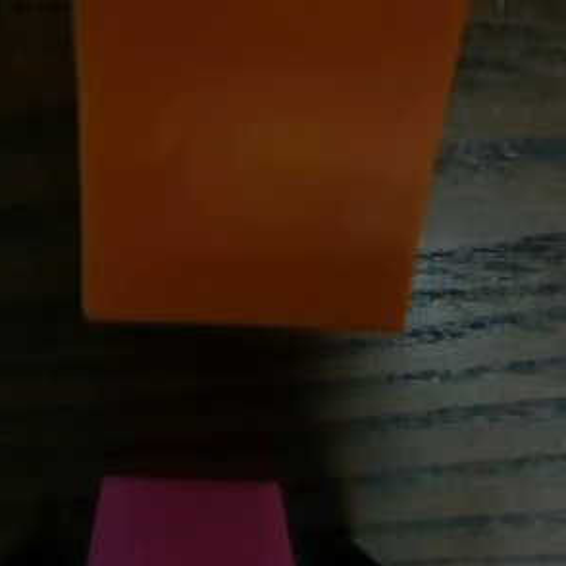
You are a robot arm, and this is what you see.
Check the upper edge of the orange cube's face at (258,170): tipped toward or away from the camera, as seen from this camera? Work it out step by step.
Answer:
Normal (right, down, forward): (0.13, 0.33, -0.93)
Result: toward
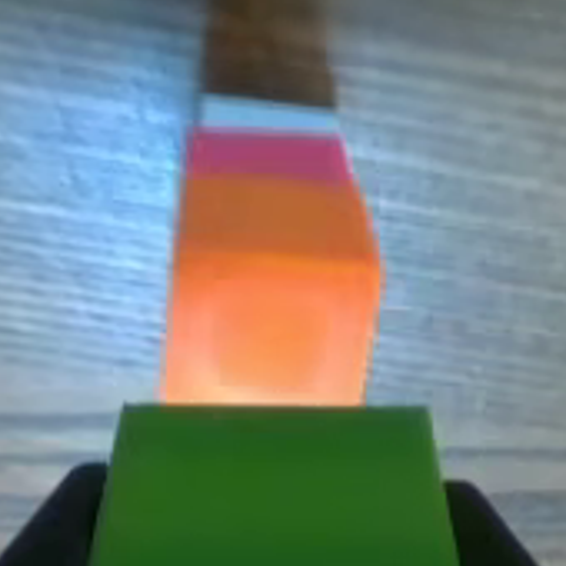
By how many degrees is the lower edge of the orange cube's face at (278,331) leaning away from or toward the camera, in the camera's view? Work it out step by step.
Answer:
Normal (right, down, forward): (0.01, 0.34, -0.94)
Result: away by 22 degrees
